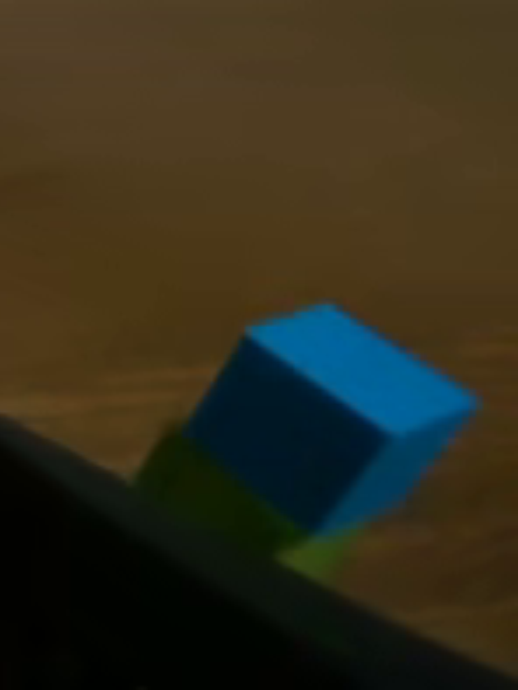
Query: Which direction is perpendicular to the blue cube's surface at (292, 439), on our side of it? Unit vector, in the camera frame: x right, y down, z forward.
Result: (-0.52, 0.21, -0.82)
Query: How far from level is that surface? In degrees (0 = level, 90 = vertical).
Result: 90 degrees
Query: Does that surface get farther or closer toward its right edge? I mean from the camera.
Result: closer
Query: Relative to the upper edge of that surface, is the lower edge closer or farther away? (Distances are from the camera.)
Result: farther away
